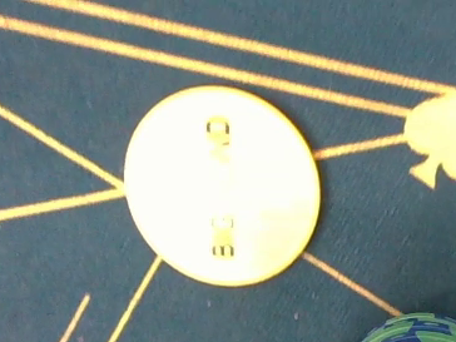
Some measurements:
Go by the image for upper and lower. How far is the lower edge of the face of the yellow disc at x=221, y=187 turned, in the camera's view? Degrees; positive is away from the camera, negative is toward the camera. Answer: 6
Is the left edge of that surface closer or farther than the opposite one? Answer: farther
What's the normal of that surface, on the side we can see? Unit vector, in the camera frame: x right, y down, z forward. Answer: x=-0.31, y=0.07, z=-0.95
